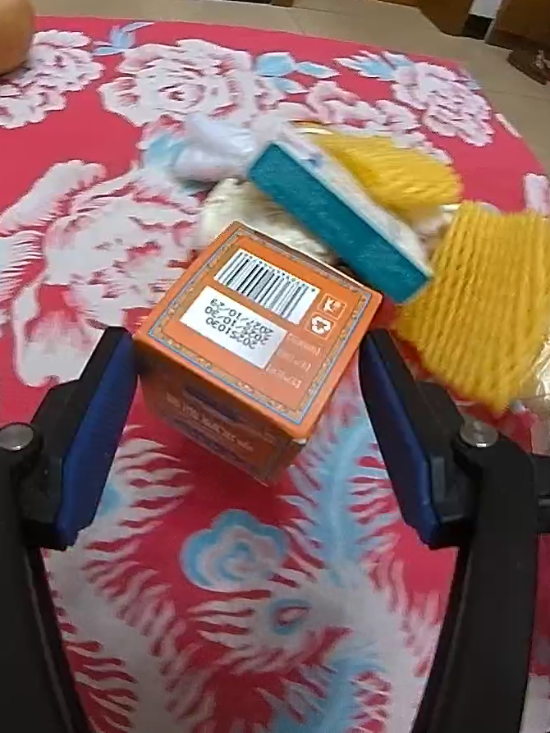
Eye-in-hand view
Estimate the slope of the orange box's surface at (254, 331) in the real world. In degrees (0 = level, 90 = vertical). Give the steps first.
Normal (right, down, forward): [0.13, -0.39, -0.91]
Up: [0.25, -0.45, -0.86]
Result: 8°.
